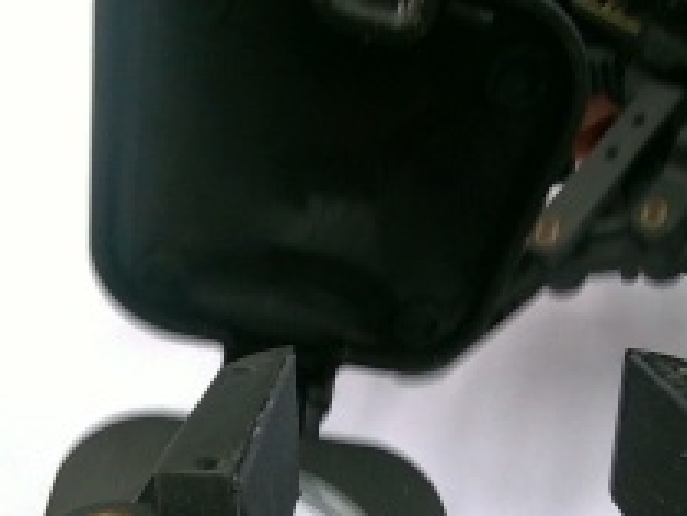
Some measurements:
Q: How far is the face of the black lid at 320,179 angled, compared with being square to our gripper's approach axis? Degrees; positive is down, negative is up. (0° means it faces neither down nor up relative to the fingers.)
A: 25
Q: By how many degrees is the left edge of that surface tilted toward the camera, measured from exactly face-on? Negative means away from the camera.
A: -1
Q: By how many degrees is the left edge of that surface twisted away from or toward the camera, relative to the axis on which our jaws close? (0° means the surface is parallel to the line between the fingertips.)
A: toward by 3°
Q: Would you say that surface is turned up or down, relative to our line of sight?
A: down
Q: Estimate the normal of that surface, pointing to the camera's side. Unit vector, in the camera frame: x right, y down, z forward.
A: x=0.01, y=0.53, z=-0.85
